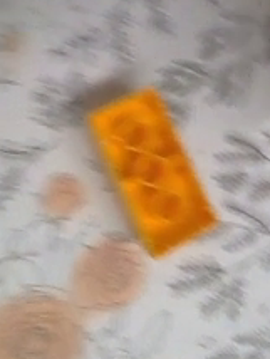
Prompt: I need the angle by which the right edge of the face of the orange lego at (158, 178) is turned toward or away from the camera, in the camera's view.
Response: Away by 12°

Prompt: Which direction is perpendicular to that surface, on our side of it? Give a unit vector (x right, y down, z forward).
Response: (0.17, 0.00, -0.99)

